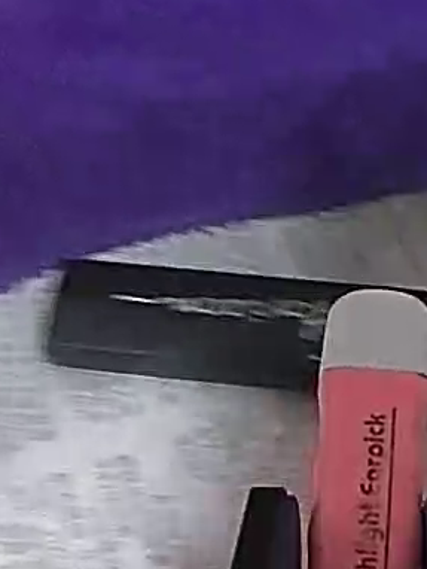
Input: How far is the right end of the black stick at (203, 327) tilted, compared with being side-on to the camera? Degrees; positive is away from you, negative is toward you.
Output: -5
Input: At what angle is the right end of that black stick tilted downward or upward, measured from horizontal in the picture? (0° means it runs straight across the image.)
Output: 7° down
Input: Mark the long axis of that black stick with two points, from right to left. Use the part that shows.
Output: (361, 345) and (47, 309)
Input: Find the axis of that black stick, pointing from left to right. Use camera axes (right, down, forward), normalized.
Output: x=0.99, y=0.11, z=-0.08
